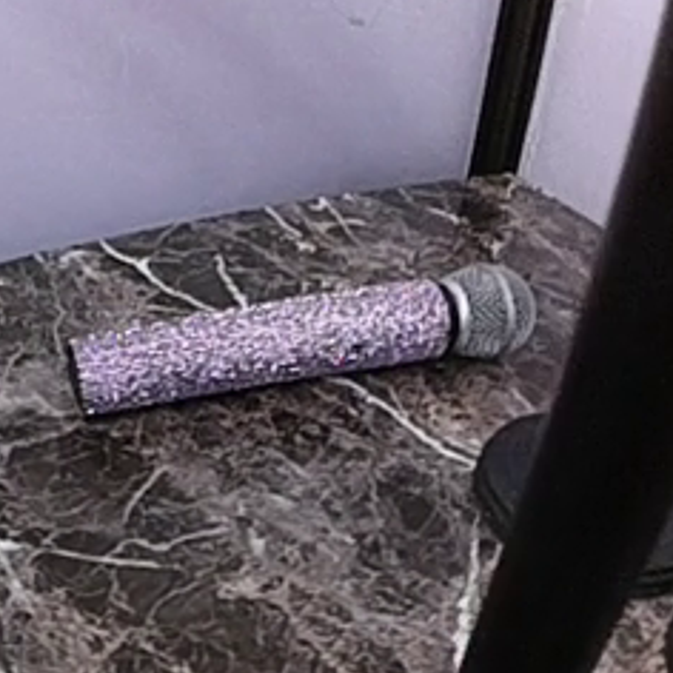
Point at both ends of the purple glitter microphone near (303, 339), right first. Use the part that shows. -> (534, 304) and (73, 384)
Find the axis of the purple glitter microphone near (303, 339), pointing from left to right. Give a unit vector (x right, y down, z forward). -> (0.90, -0.16, 0.41)
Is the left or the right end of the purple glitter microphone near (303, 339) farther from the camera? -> the right end
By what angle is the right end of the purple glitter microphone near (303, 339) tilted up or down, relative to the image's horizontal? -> up by 10°
